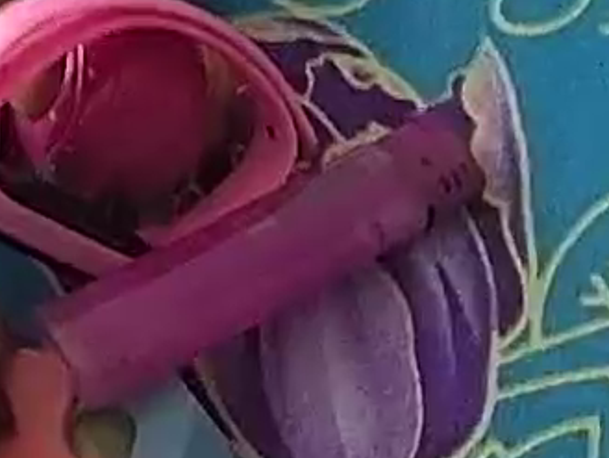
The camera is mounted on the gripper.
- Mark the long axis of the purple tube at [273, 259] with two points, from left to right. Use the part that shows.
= [62, 372] and [480, 138]
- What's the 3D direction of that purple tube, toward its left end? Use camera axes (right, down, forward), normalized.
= [-0.81, 0.46, -0.37]
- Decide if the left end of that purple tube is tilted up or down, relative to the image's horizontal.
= Down
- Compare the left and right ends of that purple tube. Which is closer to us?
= Left
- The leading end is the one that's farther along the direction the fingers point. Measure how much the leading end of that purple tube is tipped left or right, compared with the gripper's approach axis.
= Right by 55 deg
